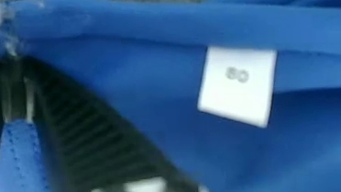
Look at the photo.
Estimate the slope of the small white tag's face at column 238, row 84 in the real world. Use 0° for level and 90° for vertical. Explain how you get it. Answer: Normal (right, down, forward): (0.07, 0.45, -0.89)
Up: (0.18, 0.46, -0.87)
Result: 6 degrees
